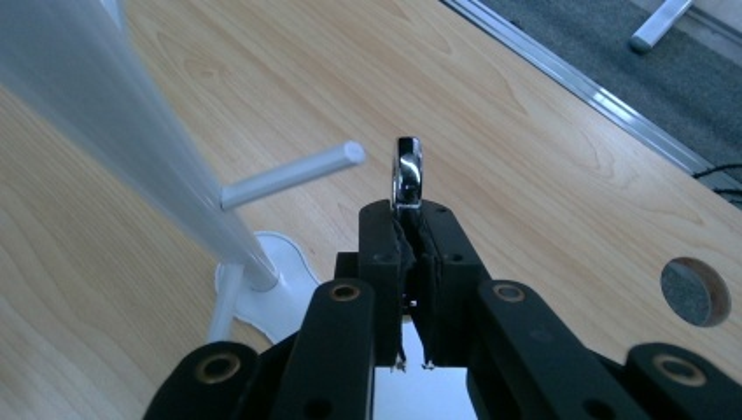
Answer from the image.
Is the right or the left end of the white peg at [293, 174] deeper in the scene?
the left end

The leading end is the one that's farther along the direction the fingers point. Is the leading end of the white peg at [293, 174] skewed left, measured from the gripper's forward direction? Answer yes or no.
yes

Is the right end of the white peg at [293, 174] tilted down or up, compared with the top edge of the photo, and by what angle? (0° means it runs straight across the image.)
20° up

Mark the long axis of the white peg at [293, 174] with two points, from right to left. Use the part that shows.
[364, 149] and [218, 201]

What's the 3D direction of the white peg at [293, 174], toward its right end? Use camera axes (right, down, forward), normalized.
(0.89, -0.26, -0.37)

